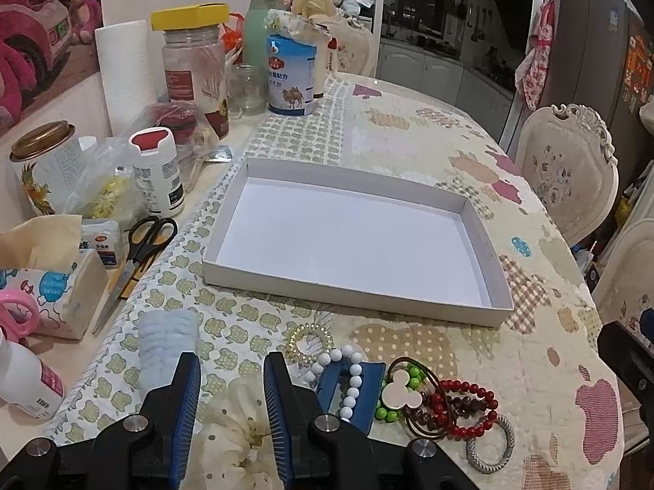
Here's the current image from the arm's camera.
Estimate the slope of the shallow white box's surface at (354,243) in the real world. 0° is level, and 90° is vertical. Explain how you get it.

Normal (right, down, forward): (0.17, -0.71, -0.68)
Up: (0.17, -0.72, -0.68)
Result: 0 deg

